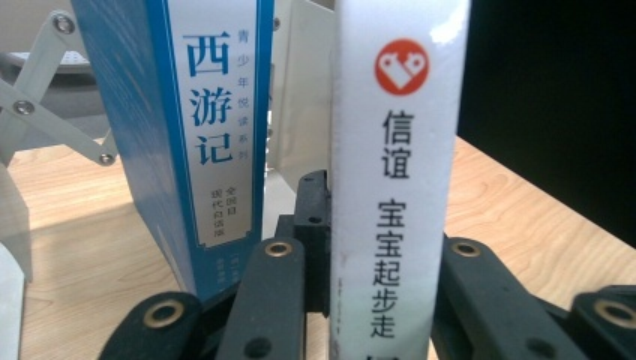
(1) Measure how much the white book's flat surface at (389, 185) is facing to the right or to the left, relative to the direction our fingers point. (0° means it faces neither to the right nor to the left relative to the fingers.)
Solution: To the left by 3 deg.
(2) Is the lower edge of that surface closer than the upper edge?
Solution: No.
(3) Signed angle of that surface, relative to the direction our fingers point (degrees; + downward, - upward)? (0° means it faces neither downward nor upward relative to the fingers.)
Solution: 1
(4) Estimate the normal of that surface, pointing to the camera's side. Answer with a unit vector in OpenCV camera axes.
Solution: x=-0.05, y=0.32, z=-0.95
